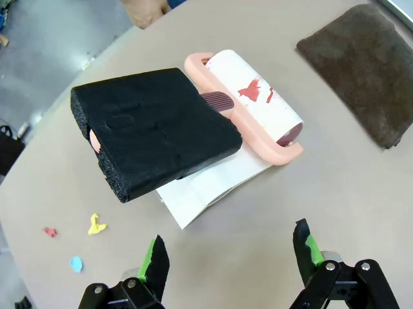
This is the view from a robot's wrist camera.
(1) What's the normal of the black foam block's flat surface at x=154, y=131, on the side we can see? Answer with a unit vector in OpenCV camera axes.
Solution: x=0.41, y=-0.55, z=-0.73
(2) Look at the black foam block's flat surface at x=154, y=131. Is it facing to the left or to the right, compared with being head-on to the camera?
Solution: Right
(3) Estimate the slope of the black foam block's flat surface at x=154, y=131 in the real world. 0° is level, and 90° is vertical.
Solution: 43°
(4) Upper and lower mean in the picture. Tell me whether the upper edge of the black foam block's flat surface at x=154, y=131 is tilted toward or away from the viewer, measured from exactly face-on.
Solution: Away
